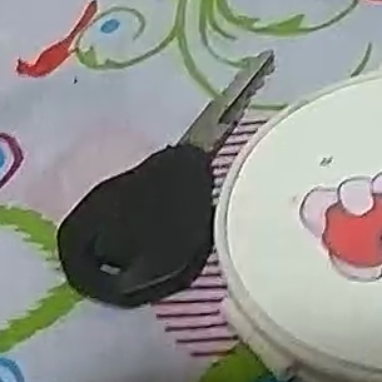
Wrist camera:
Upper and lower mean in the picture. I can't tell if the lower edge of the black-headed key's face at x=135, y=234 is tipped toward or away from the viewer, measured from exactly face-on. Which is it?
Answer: Toward
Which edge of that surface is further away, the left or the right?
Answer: Left
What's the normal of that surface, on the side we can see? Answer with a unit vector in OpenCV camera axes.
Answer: x=-0.22, y=-0.64, z=-0.74
